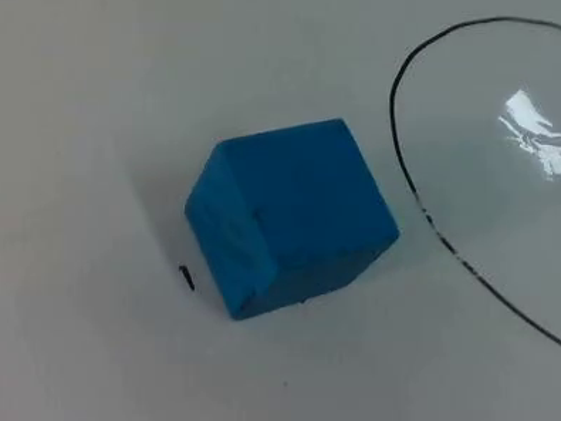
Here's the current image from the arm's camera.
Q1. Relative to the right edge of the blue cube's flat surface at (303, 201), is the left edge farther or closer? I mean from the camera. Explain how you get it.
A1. Normal (right, down, forward): [0.29, -0.45, -0.85]
Result: closer

